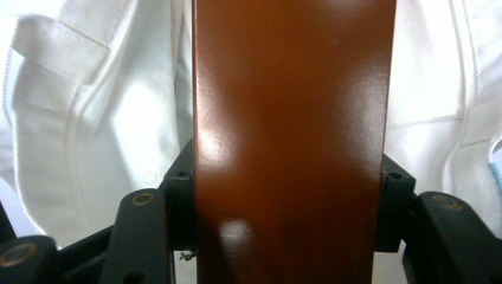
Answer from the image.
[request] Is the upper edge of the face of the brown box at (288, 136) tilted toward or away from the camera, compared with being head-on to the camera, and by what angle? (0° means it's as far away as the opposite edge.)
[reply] Toward the camera by 6 deg.
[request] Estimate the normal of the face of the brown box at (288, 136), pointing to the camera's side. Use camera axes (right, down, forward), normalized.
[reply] x=-0.03, y=0.13, z=-0.99
